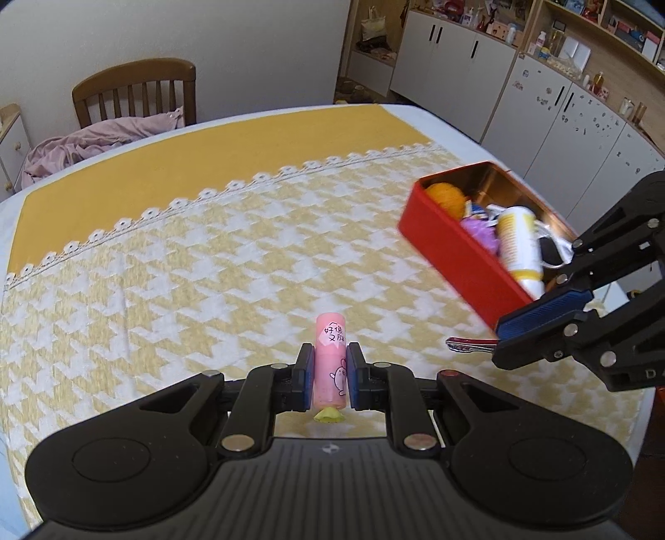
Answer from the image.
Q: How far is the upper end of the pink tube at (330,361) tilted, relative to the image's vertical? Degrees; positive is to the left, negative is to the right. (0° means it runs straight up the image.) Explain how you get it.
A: Ends: upper (331,312); lower (329,408)
Result: -1
